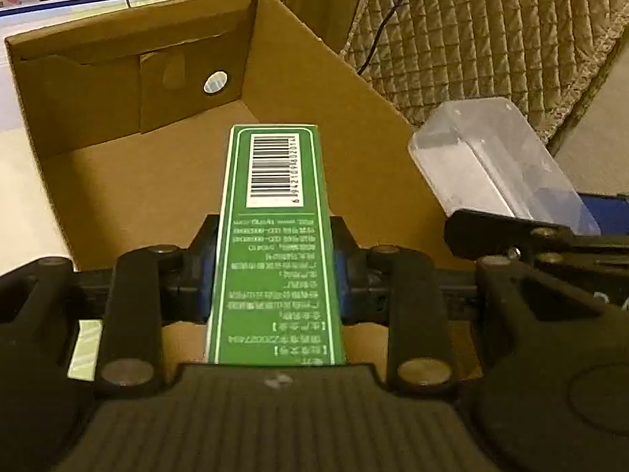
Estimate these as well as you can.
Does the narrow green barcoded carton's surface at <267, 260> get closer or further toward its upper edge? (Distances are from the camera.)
further
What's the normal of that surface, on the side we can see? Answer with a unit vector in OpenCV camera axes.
(0.02, -0.74, -0.68)
